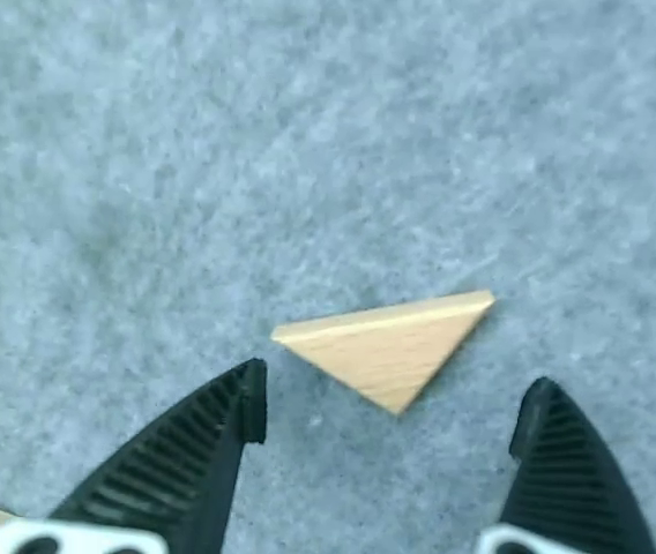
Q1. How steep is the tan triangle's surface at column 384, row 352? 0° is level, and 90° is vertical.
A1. 1 degree.

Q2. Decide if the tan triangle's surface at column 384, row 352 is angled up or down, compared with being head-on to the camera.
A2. Down.

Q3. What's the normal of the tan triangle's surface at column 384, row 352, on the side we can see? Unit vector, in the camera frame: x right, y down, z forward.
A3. x=-0.08, y=0.24, z=-0.97

